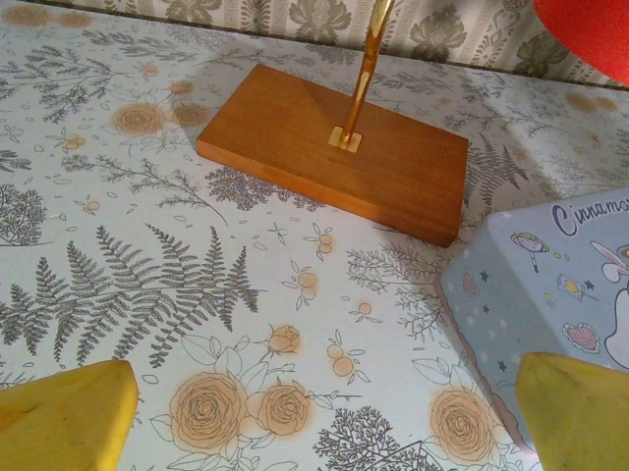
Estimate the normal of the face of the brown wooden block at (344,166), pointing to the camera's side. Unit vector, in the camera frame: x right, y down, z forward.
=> [0.17, -0.55, -0.82]
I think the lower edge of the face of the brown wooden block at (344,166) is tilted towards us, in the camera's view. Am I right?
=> Yes
